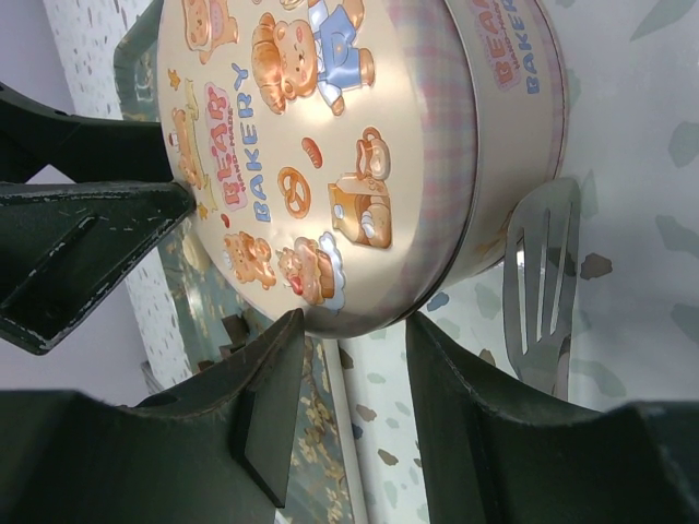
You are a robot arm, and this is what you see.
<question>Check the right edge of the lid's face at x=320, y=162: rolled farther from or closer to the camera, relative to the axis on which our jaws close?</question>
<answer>Closer</answer>
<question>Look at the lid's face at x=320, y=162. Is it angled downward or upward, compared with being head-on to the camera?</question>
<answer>Down</answer>
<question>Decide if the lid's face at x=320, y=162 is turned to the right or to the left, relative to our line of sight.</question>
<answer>Left</answer>
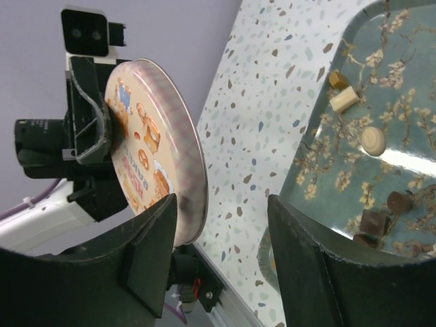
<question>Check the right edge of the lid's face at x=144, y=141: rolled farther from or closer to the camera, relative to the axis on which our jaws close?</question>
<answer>Closer</answer>
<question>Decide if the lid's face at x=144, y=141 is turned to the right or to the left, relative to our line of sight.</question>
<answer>Left</answer>
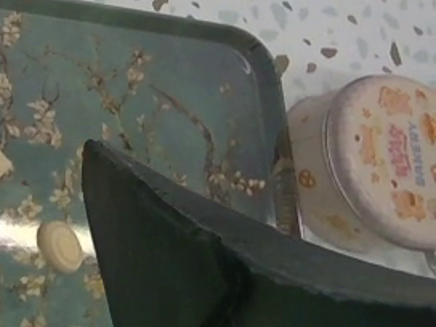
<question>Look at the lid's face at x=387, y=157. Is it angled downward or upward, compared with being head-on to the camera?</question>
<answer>Up</answer>
